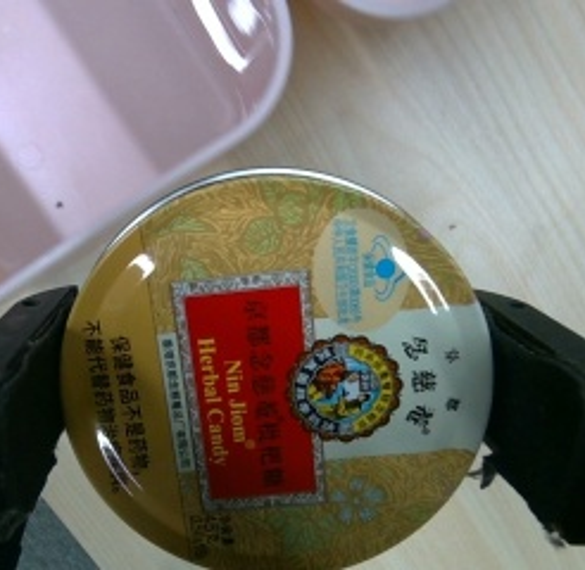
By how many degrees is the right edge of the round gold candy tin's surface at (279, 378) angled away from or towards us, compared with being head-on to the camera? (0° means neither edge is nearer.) 4° away
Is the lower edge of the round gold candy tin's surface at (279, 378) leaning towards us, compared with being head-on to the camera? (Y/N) N
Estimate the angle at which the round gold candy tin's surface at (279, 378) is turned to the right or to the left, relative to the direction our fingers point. 3° left
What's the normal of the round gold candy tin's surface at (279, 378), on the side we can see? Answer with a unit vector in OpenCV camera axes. x=0.10, y=0.17, z=-0.98
